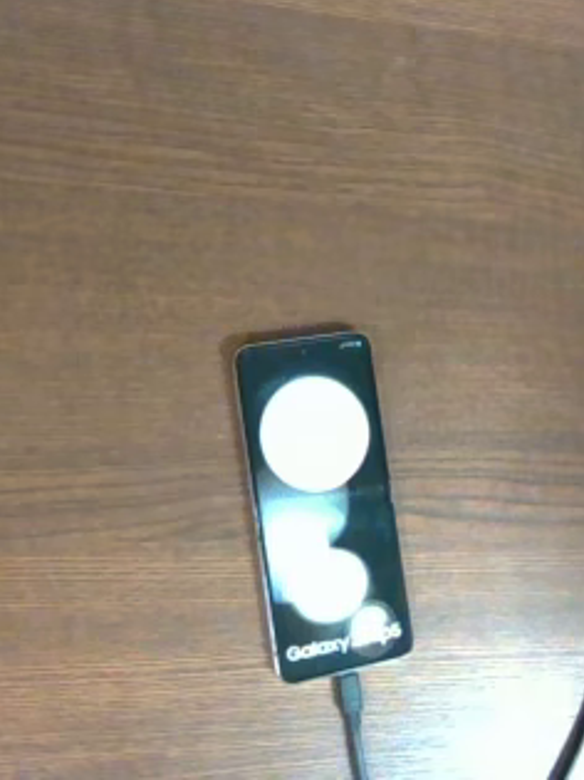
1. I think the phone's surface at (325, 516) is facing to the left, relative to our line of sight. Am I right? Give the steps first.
Normal (right, down, forward): x=0.27, y=-0.02, z=-0.96
Result: No
